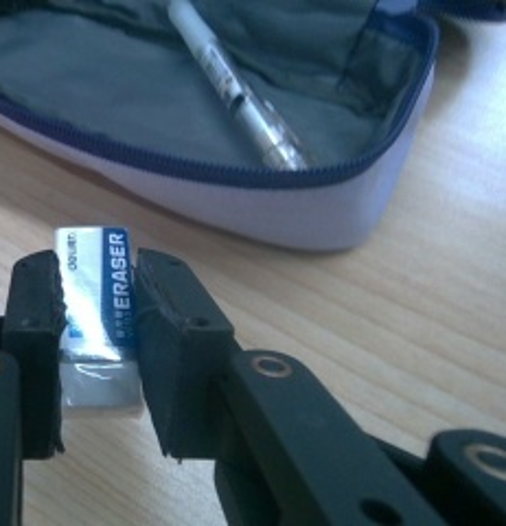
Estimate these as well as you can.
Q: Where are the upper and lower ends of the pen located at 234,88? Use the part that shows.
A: 171,1 and 295,173
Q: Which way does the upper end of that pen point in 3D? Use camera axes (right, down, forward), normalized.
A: (-0.41, -0.80, 0.44)
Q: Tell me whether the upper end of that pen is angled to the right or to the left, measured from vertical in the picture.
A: to the left
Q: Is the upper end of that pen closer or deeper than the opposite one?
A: deeper
